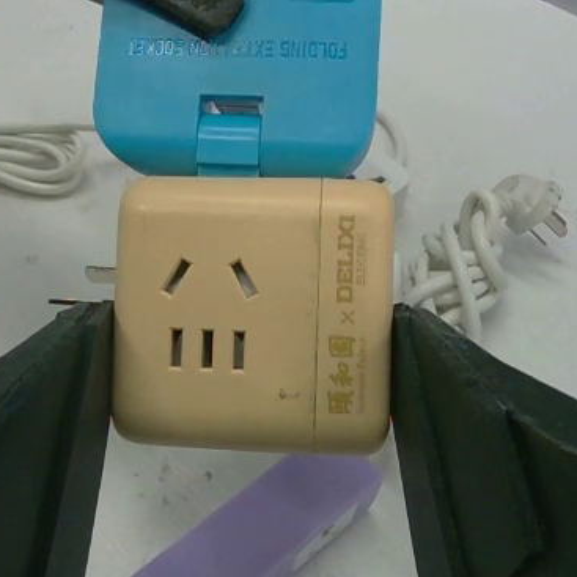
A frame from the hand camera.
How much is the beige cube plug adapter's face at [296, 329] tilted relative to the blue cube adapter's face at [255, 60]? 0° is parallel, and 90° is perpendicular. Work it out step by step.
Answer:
Normal (right, down, forward): x=-0.05, y=-0.01, z=-1.00
Other normal: x=-0.05, y=-0.02, z=-1.00
Result: 1 deg
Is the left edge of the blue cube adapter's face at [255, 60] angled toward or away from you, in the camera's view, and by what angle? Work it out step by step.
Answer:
Normal (right, down, forward): x=-0.05, y=-0.02, z=-1.00
Result: Away by 6 deg
